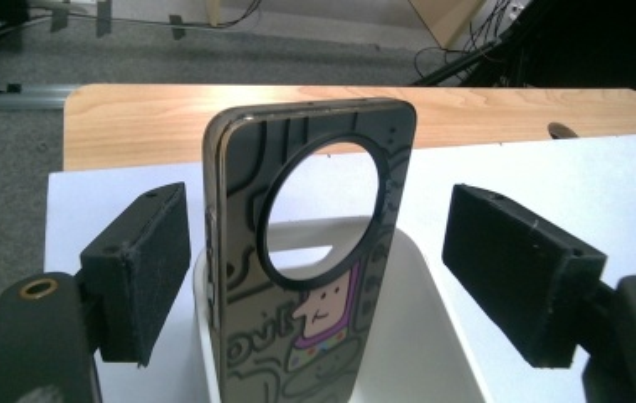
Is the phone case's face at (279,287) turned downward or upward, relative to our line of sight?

down

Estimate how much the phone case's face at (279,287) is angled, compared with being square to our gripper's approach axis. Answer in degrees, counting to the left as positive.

-34

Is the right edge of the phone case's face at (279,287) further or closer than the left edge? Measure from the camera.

further

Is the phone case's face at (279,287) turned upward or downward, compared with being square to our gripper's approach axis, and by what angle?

11° down

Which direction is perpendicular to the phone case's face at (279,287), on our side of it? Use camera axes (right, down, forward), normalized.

(0.62, 0.39, -0.68)

